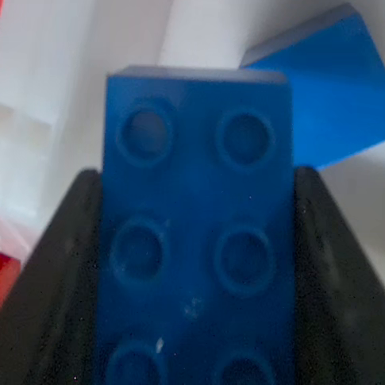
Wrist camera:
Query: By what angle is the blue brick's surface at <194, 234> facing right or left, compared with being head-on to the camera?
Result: Left by 9°.
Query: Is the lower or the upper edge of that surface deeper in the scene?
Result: The lower edge.
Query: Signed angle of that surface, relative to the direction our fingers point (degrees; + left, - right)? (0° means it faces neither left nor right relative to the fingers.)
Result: 11
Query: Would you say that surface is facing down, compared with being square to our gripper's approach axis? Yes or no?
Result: No.
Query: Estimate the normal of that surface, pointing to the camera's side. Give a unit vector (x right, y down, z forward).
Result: (-0.15, 0.25, -0.96)
